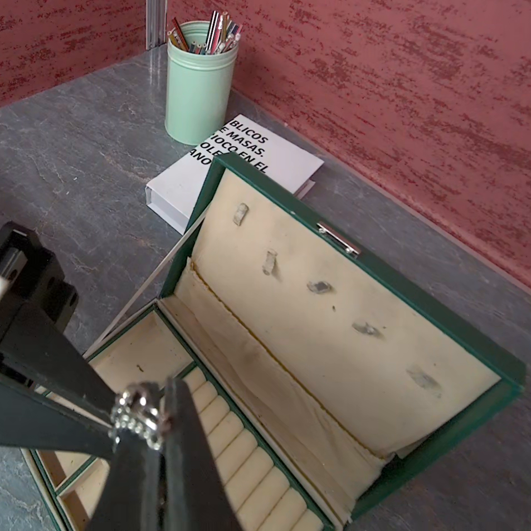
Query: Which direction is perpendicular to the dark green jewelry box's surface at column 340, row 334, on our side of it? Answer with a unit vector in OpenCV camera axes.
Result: [-0.49, 0.33, -0.81]
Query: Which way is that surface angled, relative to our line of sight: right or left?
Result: left
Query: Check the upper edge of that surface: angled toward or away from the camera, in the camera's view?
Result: toward the camera
